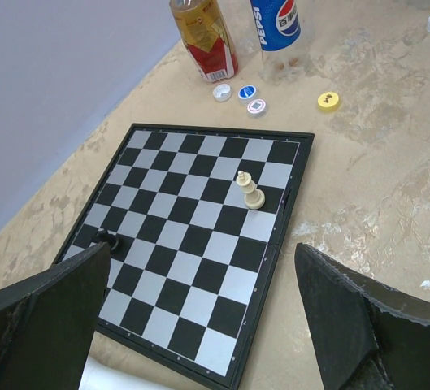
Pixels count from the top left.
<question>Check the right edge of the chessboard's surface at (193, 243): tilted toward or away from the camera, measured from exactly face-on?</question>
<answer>Toward.</answer>
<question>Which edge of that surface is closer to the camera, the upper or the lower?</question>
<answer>Lower.</answer>
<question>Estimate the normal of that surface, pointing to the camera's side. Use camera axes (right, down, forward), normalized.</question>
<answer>x=-0.35, y=-0.49, z=-0.80</answer>
